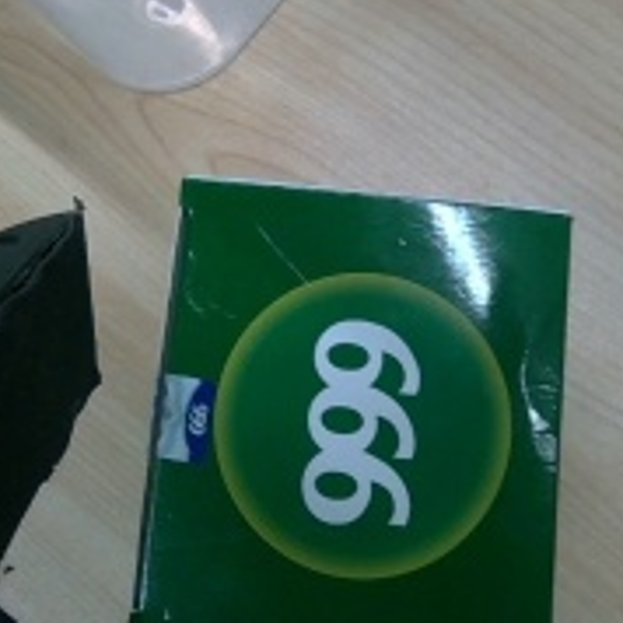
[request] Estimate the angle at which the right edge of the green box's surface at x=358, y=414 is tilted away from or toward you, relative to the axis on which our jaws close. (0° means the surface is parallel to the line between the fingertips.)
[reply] 1° away
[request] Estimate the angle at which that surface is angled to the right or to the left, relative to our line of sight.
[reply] 4° right
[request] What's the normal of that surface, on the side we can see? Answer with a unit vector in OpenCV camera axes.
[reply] (0.00, -0.01, -1.00)
